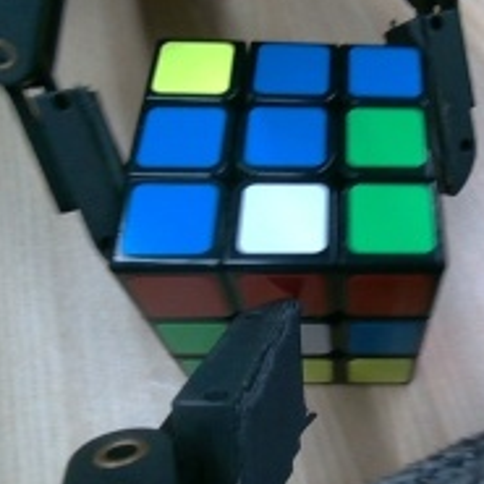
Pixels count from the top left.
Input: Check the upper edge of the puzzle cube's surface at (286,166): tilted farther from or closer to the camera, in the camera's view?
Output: farther
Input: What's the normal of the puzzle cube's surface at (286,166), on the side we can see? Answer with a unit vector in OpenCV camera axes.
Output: (-0.17, -0.52, -0.84)
